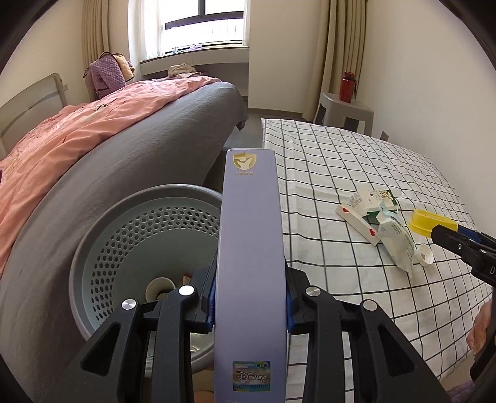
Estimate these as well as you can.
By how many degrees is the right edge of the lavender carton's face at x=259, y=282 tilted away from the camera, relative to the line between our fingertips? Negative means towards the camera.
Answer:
0
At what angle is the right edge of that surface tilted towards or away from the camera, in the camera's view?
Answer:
away by 3°
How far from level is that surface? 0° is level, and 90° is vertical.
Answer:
12°
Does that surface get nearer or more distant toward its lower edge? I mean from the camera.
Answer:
nearer
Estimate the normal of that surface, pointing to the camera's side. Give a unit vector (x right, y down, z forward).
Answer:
(0.00, -0.56, -0.83)
